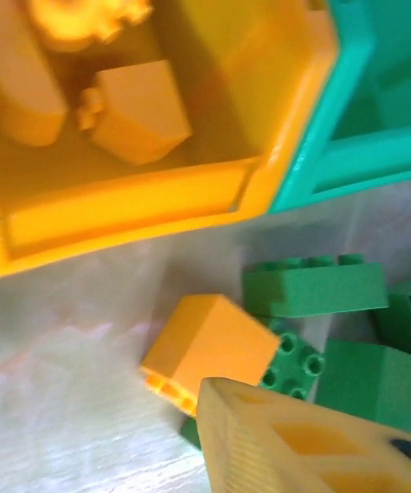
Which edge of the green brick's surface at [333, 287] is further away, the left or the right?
The right edge
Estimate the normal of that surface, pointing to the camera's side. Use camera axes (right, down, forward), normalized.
[0.48, -0.12, -0.87]
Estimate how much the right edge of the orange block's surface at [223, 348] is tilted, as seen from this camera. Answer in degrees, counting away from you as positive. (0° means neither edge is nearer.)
30
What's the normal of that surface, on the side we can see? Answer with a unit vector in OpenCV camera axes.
[0.47, -0.13, -0.87]
